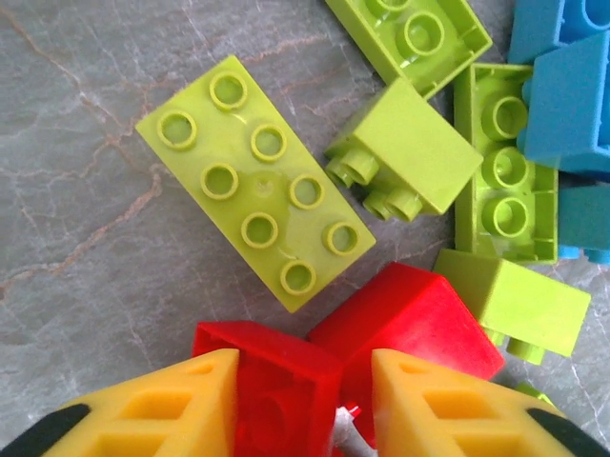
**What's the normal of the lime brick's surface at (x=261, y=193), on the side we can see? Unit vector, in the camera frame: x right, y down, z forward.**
[0.20, 0.03, -0.98]

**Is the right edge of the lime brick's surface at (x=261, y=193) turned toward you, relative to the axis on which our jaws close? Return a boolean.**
False

